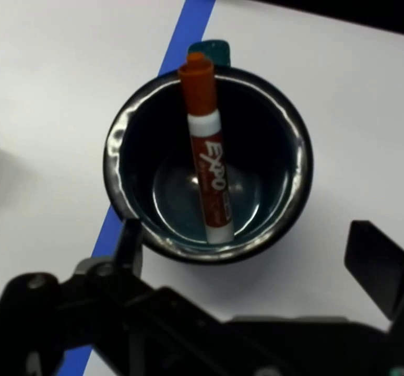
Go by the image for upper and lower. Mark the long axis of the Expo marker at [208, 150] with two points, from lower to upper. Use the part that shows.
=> [222, 243] and [195, 52]
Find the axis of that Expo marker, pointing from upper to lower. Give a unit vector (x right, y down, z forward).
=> [0.13, 0.79, 0.59]
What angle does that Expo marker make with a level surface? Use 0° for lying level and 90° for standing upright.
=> 48 degrees
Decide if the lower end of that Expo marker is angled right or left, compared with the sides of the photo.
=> right
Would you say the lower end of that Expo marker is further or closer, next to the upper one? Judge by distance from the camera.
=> further
